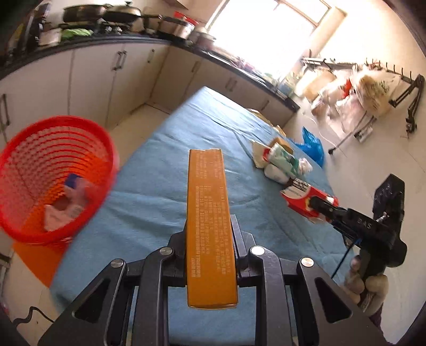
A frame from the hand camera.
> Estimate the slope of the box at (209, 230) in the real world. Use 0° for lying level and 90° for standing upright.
4°
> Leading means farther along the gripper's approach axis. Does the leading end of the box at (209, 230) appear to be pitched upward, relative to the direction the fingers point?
yes
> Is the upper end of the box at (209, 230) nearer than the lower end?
no
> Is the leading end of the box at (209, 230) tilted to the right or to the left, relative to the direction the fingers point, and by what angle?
4° left
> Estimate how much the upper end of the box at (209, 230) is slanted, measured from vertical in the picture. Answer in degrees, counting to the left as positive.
3
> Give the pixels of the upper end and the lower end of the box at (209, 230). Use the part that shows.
(205, 149) and (213, 309)
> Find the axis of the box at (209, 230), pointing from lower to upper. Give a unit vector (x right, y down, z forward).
[-0.06, -0.77, 0.64]
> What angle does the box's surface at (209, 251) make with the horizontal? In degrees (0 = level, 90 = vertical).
26°
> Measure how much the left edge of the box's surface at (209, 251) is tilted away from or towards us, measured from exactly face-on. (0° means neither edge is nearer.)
2° towards
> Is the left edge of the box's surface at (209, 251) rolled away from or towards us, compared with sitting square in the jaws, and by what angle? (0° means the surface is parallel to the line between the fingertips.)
2° towards
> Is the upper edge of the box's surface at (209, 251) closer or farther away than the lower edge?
farther away
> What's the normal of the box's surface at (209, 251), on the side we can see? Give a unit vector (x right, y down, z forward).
[0.06, -0.64, -0.76]
